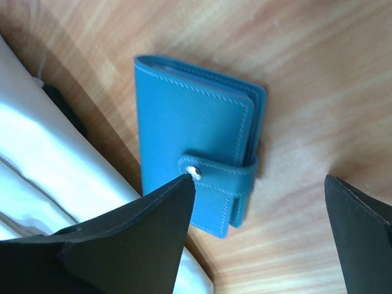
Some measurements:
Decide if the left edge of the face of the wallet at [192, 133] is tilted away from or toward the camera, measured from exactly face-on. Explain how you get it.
Normal (right, down, forward): x=-0.54, y=0.43, z=-0.72
Result: away from the camera
